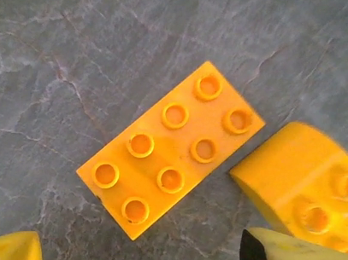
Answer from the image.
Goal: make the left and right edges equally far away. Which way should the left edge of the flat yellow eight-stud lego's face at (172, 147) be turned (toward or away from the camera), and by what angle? Turn it 7° away from the camera
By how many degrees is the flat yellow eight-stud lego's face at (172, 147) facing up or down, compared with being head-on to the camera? 4° up
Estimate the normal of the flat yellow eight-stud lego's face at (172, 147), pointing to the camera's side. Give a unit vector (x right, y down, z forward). (0.13, -0.12, -0.98)
